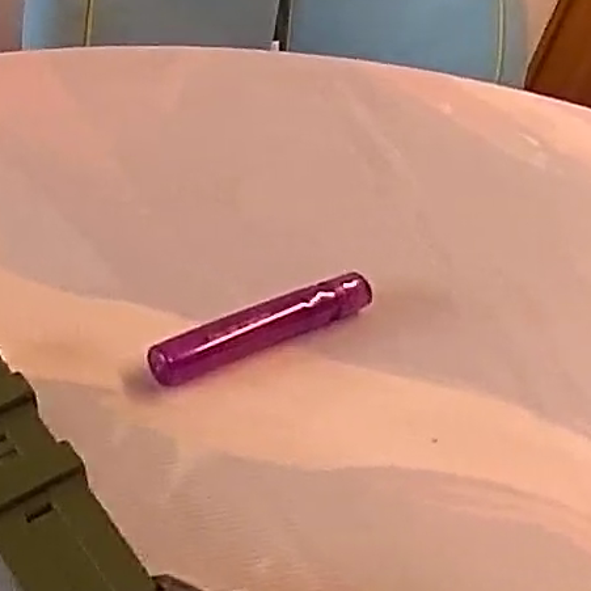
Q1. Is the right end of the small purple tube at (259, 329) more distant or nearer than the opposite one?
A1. more distant

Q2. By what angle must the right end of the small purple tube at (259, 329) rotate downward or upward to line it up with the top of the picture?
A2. turn it 22 deg downward

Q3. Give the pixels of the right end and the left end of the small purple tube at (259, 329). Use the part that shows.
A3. (371, 287) and (149, 376)

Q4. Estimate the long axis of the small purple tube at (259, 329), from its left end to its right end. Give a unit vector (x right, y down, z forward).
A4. [0.78, -0.30, 0.54]

